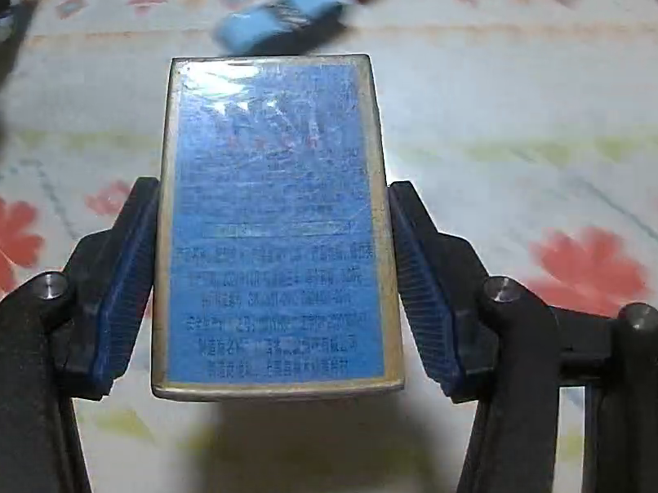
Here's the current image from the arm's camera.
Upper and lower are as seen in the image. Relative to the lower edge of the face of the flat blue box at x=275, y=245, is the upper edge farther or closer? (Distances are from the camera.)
Farther.
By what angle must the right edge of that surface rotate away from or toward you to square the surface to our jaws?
0°.
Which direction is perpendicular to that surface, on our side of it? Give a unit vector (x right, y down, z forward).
[0.10, -0.26, -0.96]
